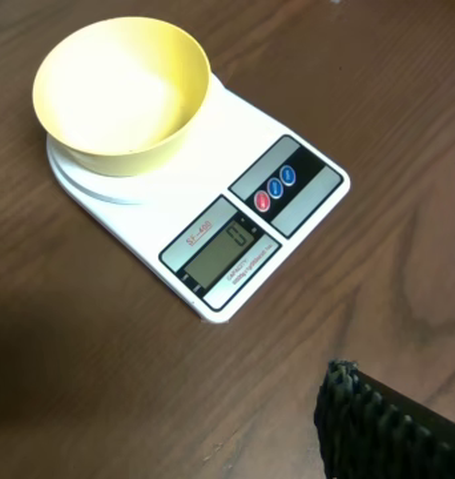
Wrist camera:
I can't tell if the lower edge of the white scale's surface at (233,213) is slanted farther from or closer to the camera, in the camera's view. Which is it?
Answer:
closer to the camera
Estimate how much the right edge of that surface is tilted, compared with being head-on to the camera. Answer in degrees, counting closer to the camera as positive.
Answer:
-12
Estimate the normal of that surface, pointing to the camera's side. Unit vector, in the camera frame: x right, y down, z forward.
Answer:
[0.19, -0.36, -0.91]
